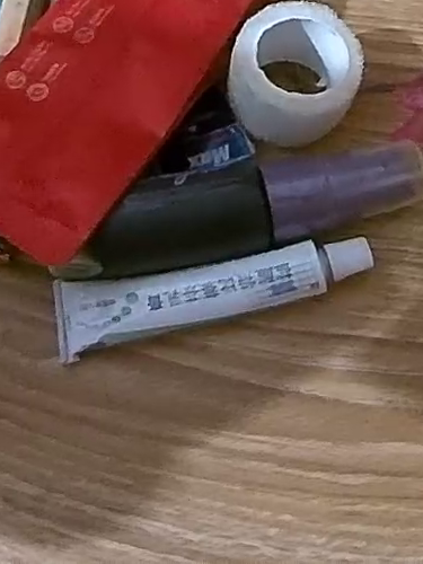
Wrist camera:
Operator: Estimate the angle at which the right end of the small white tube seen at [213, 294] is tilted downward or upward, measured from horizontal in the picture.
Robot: Up by 12 degrees.
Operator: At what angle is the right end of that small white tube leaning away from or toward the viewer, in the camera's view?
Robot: Toward by 6 degrees.
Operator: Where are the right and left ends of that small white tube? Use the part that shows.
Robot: [371, 251] and [52, 321]
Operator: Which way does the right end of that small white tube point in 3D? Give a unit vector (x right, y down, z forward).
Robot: (0.97, -0.23, -0.10)
